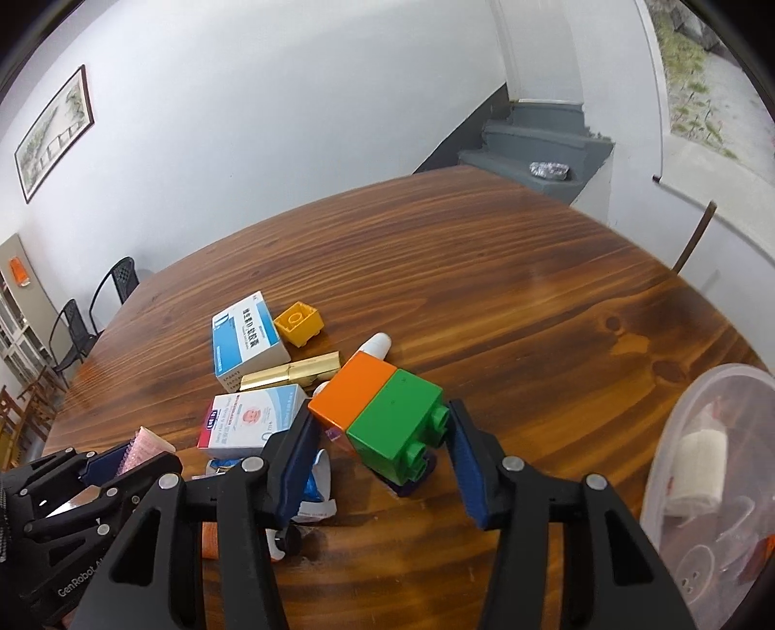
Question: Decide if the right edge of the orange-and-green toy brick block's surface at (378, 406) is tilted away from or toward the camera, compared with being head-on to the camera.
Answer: toward

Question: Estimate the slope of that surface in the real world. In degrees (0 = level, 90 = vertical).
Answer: 7 deg

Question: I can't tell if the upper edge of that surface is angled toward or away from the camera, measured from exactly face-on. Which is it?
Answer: away

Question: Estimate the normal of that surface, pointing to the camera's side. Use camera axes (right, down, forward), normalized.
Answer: (-0.11, -0.74, -0.67)

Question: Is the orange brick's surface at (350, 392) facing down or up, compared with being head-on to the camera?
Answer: up

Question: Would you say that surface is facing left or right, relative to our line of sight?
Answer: left

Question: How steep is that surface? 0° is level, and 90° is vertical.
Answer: 6 deg

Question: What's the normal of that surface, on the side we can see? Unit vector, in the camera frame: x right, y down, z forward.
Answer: (-0.13, -0.74, -0.66)

